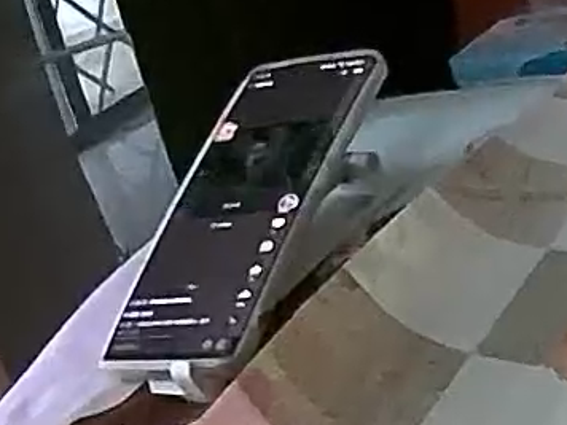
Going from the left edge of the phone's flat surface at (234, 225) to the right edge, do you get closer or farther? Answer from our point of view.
Closer
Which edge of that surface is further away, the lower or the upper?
The upper edge
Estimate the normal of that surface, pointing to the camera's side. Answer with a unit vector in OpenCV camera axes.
(-0.46, -0.64, -0.62)
